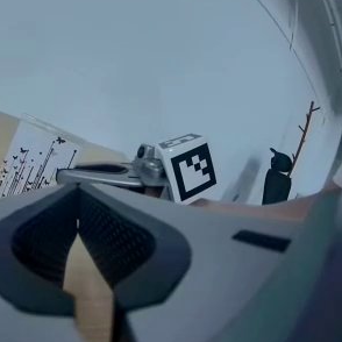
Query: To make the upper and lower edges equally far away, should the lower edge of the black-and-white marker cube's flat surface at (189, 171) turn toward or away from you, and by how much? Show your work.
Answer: Normal (right, down, forward): x=0.46, y=0.18, z=-0.87
Result: Turn it 12° toward me.
